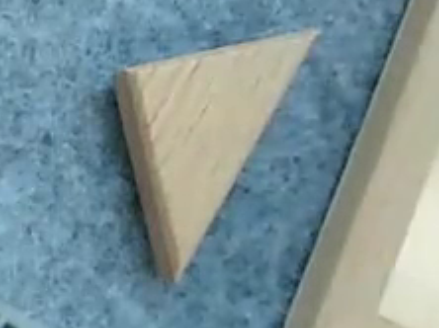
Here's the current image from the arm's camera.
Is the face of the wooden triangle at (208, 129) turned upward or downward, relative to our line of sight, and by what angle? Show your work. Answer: Normal (right, down, forward): x=0.47, y=-0.07, z=-0.88
Result: Upward by 7°
